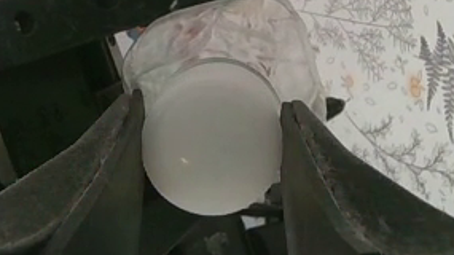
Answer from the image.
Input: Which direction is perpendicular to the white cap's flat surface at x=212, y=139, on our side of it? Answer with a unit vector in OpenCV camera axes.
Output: (-0.03, 0.39, -0.92)
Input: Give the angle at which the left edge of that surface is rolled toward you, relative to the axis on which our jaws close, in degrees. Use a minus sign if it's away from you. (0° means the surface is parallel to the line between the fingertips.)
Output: -2
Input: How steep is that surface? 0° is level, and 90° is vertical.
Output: 64 degrees
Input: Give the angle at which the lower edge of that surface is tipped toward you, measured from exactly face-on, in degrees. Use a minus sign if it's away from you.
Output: -24
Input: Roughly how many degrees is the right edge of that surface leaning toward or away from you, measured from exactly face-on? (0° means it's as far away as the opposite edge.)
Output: 3 degrees toward me
